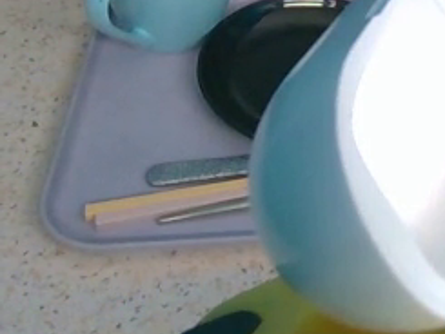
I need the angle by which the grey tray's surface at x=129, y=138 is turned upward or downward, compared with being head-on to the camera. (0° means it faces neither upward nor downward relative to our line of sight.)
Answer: 38 deg up.
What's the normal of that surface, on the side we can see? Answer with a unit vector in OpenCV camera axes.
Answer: x=0.00, y=-0.58, z=-0.81
